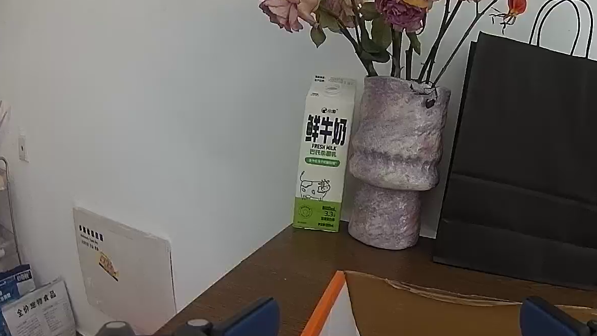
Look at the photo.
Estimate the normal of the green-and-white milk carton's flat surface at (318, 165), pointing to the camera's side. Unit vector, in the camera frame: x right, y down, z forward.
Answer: (-0.16, 0.16, -0.97)
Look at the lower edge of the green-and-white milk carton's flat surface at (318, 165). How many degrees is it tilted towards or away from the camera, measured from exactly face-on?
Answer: Away by 9°
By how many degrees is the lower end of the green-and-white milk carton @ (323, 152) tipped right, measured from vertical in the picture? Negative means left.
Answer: -7
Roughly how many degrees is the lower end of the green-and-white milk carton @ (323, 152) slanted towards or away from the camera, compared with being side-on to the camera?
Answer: Away by 8°
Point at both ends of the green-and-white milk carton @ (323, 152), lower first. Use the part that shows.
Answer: (314, 229) and (333, 76)
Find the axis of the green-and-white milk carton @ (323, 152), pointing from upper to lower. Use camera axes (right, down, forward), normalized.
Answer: (-0.10, 0.98, 0.17)
